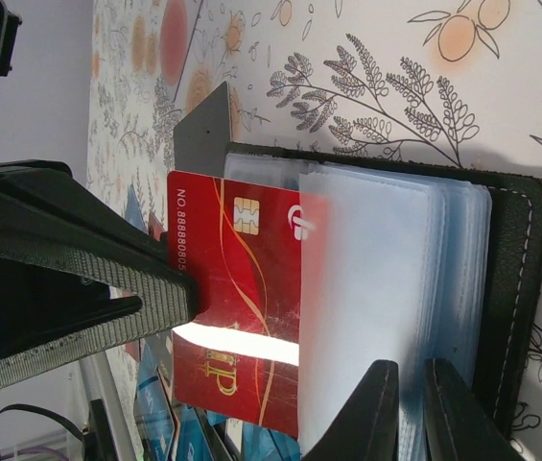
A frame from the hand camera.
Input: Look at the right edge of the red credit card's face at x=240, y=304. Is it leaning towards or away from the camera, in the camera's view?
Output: towards
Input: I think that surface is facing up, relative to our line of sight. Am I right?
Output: no
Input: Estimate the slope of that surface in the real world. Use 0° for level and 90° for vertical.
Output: 33 degrees
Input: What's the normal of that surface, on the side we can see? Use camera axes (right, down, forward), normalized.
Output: (-0.51, 0.18, -0.84)
